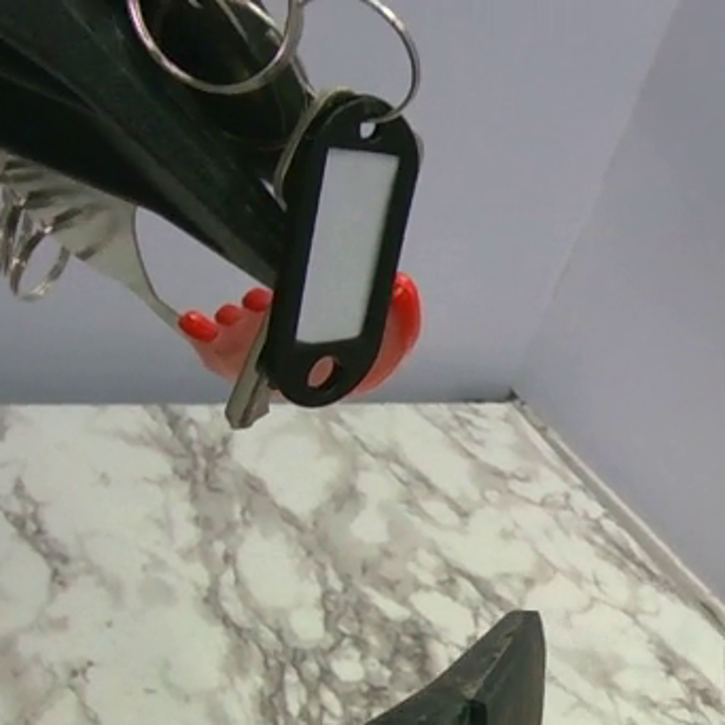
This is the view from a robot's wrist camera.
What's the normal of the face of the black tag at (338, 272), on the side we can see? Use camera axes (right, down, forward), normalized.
[0.47, 0.37, -0.80]
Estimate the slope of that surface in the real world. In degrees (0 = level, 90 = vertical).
77 degrees
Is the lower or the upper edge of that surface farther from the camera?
Lower
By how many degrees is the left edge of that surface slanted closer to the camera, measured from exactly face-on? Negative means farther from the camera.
28
